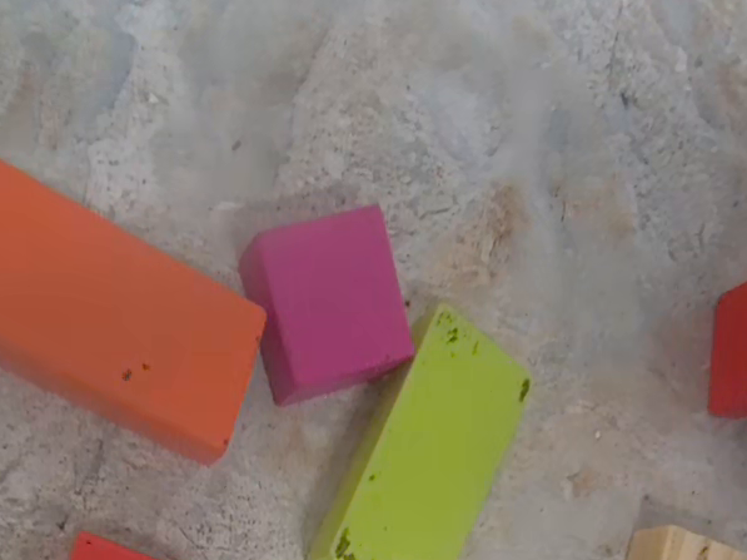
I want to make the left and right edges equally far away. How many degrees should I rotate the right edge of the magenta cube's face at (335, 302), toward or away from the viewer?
Turn it 24 deg toward the viewer
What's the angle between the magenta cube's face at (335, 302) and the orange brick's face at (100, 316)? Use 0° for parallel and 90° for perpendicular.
1 deg
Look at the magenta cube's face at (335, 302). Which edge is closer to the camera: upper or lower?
Lower
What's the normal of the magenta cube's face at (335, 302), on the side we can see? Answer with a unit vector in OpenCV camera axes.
(0.42, -0.32, -0.85)
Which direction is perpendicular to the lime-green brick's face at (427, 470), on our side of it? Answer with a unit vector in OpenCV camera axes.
(0.42, -0.33, -0.84)
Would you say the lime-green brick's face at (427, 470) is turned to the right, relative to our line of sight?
Yep
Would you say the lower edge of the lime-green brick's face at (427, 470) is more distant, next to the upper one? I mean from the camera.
Nope
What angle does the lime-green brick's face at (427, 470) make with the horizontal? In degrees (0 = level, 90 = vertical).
0 deg
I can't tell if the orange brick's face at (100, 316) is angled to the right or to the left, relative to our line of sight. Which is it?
Right
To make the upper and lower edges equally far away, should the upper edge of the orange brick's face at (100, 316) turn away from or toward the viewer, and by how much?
Turn it 19 deg toward the viewer
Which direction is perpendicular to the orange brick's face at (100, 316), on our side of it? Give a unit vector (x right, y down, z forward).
(0.43, -0.32, -0.84)
